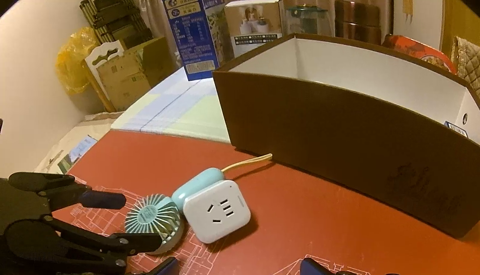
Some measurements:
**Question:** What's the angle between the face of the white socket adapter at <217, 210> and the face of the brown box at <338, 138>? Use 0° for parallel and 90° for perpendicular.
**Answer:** 71 deg

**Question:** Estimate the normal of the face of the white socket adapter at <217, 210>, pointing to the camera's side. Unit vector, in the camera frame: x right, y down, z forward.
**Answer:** x=0.24, y=-0.18, z=-0.95

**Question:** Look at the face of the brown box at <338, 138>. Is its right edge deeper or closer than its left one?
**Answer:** closer

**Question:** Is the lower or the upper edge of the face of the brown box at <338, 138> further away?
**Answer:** the lower edge

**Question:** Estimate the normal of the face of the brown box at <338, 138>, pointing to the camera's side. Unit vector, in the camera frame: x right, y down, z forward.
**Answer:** x=-0.56, y=0.59, z=-0.59

